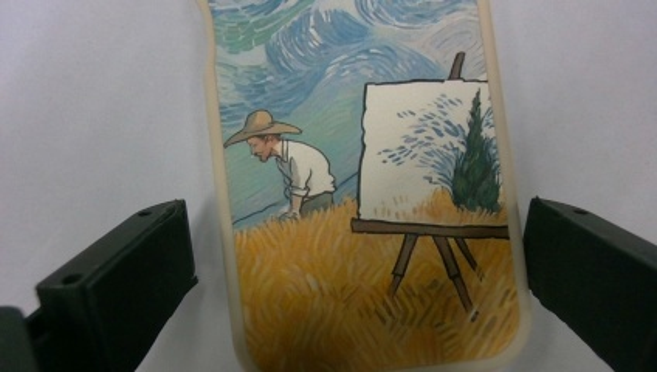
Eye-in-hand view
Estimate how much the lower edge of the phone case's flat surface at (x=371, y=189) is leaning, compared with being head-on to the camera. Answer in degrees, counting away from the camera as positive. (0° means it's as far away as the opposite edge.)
-3
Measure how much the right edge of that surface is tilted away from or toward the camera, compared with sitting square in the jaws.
toward the camera by 2 degrees
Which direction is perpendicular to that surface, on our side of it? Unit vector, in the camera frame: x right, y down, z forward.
x=-0.03, y=-0.06, z=-1.00
